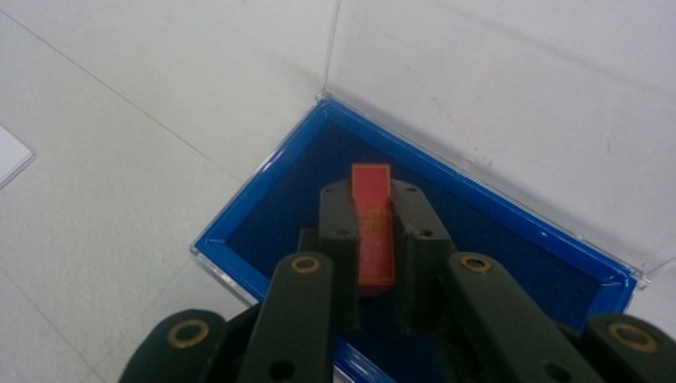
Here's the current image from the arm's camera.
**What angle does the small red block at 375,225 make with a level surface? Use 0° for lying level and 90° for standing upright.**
1°.

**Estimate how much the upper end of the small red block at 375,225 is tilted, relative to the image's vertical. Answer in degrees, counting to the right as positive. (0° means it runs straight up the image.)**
-7

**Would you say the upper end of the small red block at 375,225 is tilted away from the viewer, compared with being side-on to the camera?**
Yes.

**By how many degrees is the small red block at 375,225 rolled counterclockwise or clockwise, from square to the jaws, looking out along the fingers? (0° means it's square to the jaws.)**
6° CCW.

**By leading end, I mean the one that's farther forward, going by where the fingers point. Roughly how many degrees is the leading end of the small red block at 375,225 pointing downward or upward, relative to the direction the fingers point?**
50° up.

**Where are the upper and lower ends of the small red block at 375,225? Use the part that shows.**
367,162 and 383,290

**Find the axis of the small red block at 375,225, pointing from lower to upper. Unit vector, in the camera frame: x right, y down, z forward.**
[-0.08, -0.93, 0.37]

